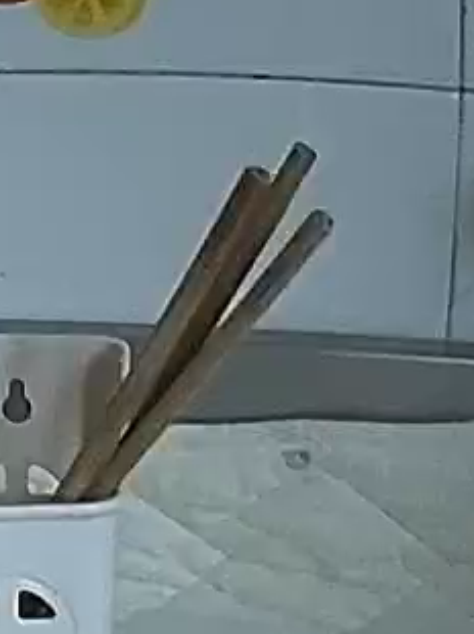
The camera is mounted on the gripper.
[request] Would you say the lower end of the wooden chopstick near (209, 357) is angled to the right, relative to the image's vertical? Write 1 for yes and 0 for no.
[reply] 0
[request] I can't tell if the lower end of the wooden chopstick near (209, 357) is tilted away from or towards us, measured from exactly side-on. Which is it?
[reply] away from us
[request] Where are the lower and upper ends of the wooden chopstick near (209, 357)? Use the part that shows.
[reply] (88, 499) and (326, 214)
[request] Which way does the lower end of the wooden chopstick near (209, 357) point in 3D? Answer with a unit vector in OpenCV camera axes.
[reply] [-0.55, 0.65, 0.52]
